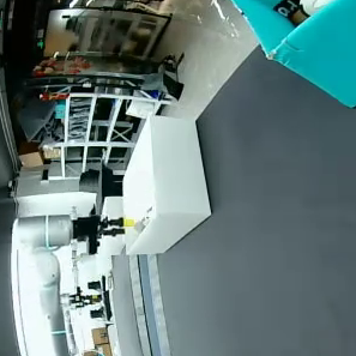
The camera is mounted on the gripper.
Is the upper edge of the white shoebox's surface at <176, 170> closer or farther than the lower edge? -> farther
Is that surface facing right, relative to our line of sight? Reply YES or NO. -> YES
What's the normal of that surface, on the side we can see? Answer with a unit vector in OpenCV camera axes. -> x=0.40, y=-0.48, z=-0.78
